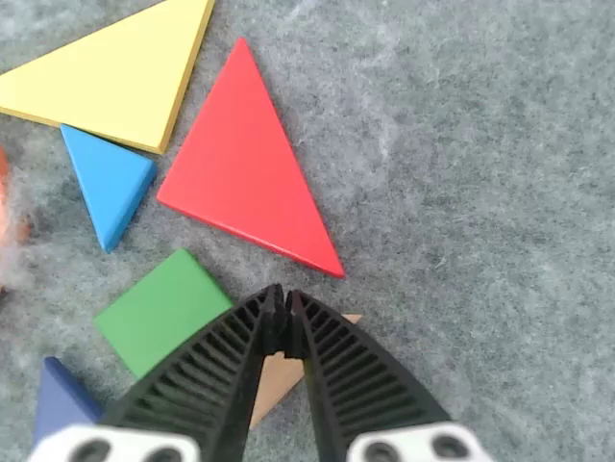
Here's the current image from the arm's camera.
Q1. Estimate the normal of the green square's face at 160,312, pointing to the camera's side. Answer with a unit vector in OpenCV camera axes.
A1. [0.05, -0.22, -0.97]

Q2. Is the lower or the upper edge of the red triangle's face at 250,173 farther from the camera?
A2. The upper edge.

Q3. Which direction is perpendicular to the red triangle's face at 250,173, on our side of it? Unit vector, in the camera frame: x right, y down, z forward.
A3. [0.04, -0.22, -0.97]

